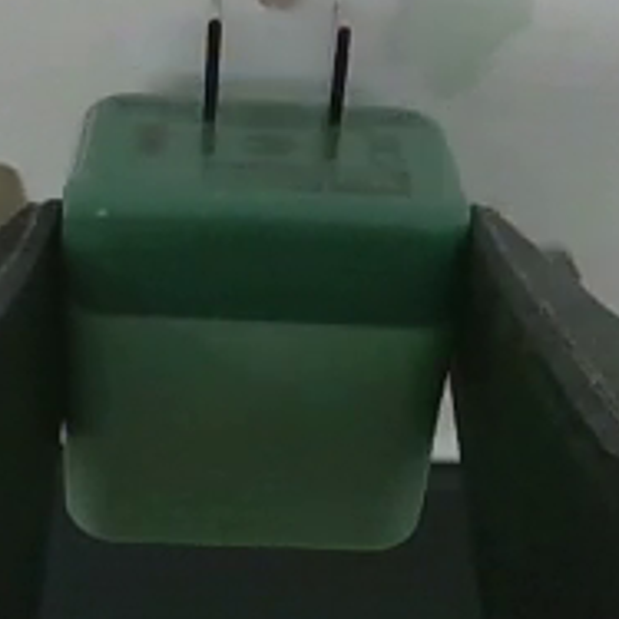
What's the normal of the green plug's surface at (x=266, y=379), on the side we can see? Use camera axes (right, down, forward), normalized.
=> (0.05, 0.59, -0.81)
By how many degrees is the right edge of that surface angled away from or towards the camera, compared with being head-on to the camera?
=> 2° away
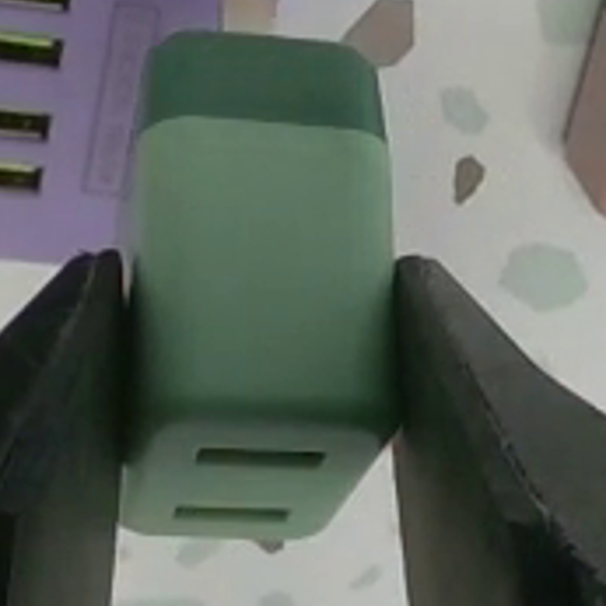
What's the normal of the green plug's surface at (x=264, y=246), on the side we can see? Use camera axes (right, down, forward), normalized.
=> (0.19, -0.41, -0.89)
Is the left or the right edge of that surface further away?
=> right
